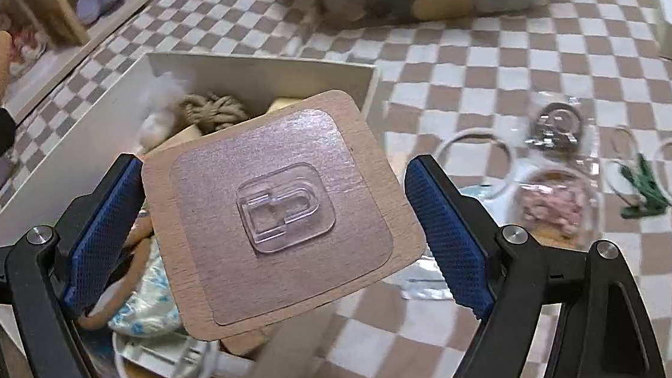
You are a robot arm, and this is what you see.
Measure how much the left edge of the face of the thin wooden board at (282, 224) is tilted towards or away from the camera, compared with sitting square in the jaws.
7 degrees away
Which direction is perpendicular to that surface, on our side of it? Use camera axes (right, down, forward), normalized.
(0.03, -0.23, -0.97)
